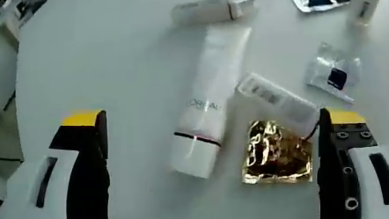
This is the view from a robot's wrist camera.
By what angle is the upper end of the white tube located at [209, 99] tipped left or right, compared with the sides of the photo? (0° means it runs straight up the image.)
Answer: 17° right
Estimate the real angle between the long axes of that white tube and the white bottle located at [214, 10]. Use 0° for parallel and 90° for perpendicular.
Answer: 74°
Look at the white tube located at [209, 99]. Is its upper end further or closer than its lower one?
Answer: further
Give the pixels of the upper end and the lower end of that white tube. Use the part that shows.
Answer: [230, 22] and [186, 173]
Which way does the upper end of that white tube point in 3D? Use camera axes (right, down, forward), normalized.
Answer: x=0.29, y=-0.88, z=0.36
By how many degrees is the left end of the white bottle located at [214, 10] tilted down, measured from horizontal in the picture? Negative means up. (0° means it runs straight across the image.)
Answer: 10
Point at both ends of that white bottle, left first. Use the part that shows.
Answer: [172, 17] and [257, 3]
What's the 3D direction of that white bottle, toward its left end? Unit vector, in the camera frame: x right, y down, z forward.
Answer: x=-0.97, y=0.09, z=0.23
